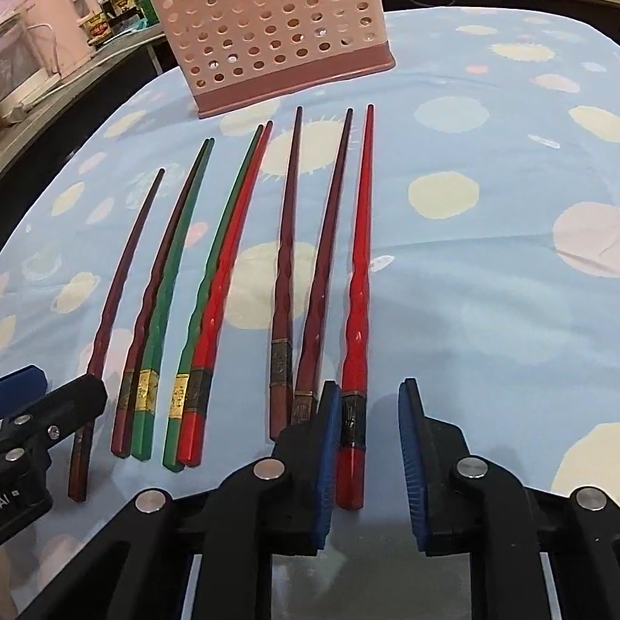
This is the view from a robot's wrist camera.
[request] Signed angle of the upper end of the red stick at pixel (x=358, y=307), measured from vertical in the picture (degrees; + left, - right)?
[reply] -3
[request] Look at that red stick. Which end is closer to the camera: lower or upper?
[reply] Lower.
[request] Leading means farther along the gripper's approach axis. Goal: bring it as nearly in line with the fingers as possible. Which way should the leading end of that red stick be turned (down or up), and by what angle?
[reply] Turn it 39 degrees down.
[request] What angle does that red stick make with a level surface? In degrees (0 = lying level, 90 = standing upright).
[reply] 0 degrees.
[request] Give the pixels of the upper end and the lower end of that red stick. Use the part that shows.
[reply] (x=370, y=105) and (x=349, y=509)
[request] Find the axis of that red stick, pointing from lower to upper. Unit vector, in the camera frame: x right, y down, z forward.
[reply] [0.11, -0.83, 0.55]
